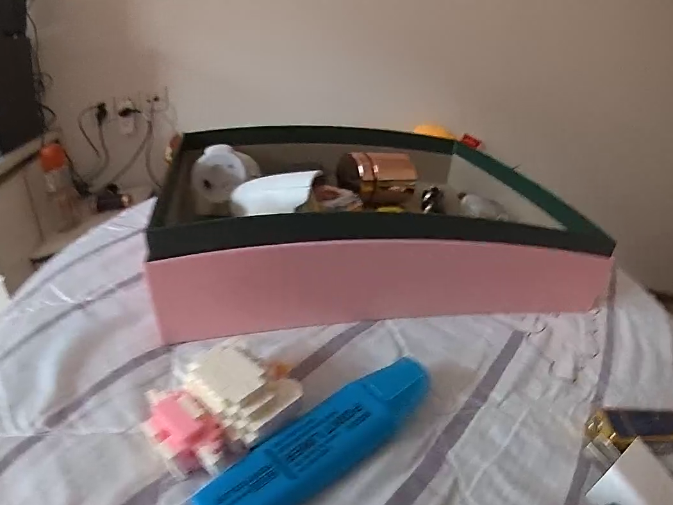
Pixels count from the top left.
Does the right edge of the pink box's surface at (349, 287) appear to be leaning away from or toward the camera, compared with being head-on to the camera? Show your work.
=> Normal (right, down, forward): (0.26, 0.44, -0.86)
Result: Away from the camera.
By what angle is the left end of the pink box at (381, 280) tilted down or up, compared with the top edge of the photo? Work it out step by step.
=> Ends: left (148, 304); right (613, 287)
Result: 2 degrees down.
